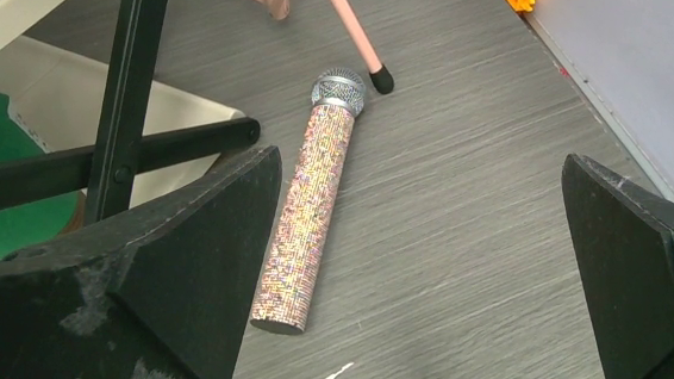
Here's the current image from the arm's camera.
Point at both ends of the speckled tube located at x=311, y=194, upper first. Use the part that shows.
x=346, y=69 and x=272, y=332

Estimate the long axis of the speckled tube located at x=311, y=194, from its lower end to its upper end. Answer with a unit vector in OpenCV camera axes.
x=0.20, y=-0.86, z=0.47

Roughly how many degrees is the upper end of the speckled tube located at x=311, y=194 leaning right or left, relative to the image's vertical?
16° right

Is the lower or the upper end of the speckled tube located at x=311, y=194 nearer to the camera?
the lower end

